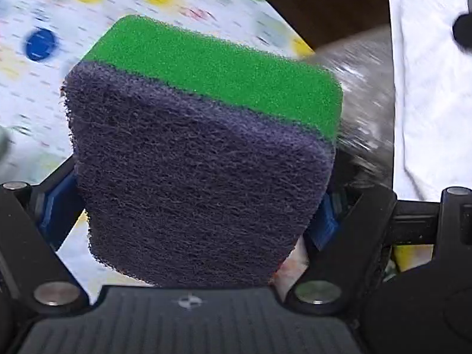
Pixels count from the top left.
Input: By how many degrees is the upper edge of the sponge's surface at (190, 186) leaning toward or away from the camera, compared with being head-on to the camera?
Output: Toward by 47 degrees.
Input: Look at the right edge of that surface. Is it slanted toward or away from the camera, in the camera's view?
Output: Toward.
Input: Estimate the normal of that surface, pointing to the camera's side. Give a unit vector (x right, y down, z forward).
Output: (-0.23, 0.68, -0.70)
